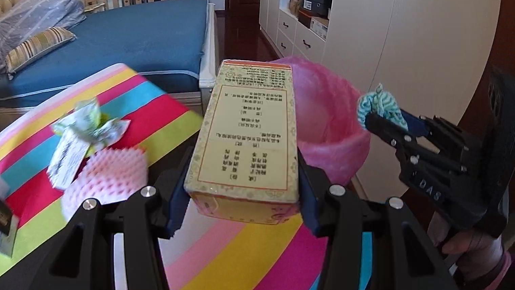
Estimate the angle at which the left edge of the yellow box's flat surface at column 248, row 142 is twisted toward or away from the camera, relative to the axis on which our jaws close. 0°.
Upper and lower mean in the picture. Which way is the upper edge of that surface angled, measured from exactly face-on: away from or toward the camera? Away.
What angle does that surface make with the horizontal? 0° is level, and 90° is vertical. 12°.
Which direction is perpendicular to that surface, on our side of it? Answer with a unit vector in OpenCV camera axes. (0.06, -0.51, -0.86)
